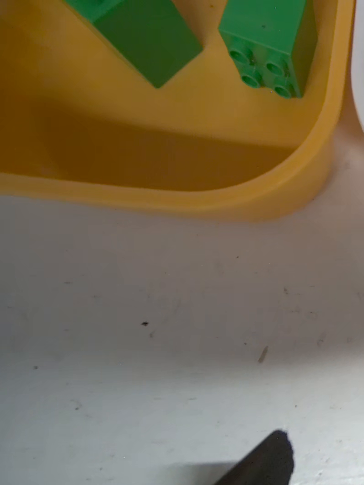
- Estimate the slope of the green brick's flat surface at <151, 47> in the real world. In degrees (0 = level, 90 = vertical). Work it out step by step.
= Normal (right, down, forward): (0.63, 0.63, -0.45)
Up: (-0.45, -0.17, -0.87)
Result: 90°
